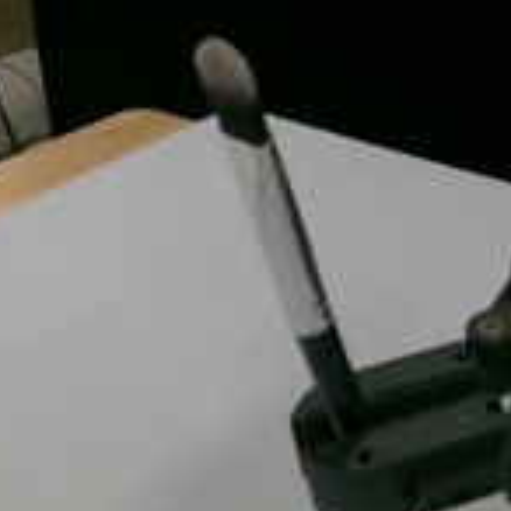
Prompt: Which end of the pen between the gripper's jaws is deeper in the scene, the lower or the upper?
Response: the lower end

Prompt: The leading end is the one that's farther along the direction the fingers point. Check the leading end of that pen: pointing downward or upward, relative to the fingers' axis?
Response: downward

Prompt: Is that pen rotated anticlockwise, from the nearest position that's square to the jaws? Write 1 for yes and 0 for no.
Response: 1

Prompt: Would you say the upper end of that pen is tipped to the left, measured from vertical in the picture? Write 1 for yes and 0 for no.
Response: 1

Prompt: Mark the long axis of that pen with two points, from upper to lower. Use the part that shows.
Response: (213, 36) and (353, 436)

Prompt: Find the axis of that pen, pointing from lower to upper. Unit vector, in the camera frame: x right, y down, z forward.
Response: [-0.28, -0.70, -0.65]

